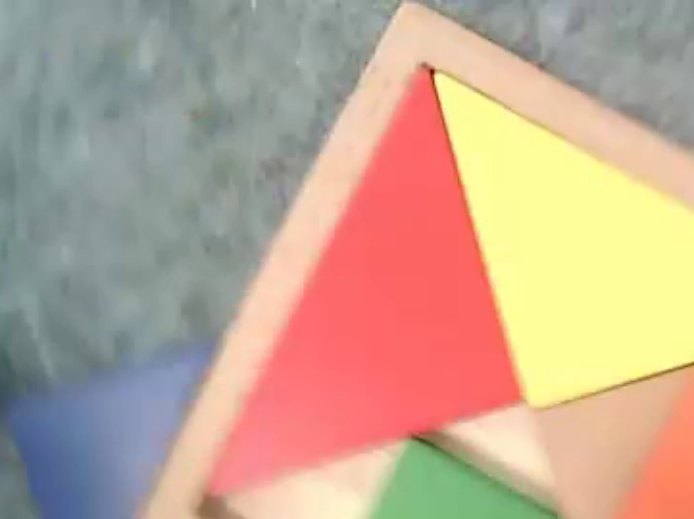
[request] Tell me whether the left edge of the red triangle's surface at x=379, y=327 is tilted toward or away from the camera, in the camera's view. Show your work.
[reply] Normal (right, down, forward): x=-0.27, y=-0.16, z=-0.95
Result: Away
